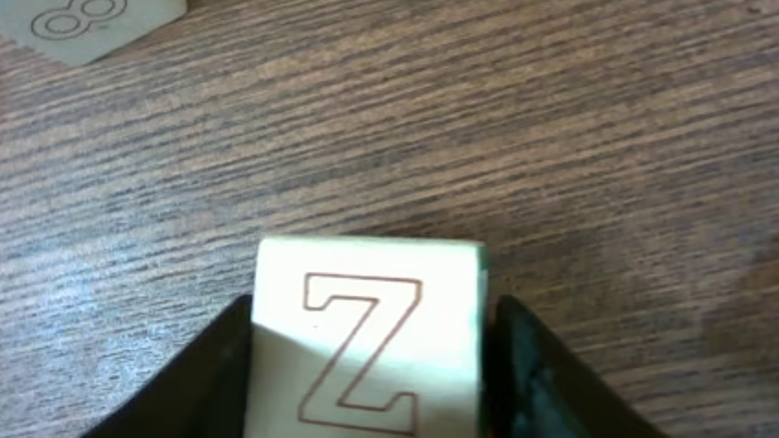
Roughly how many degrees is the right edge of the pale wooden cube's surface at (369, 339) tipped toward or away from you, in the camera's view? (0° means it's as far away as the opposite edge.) 11° toward
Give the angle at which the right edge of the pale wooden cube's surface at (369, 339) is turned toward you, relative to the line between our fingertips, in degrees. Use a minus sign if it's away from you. 10
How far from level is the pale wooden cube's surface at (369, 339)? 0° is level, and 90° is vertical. 3°
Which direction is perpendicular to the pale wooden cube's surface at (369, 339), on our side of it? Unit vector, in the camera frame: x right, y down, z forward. [-0.16, -0.05, -0.99]
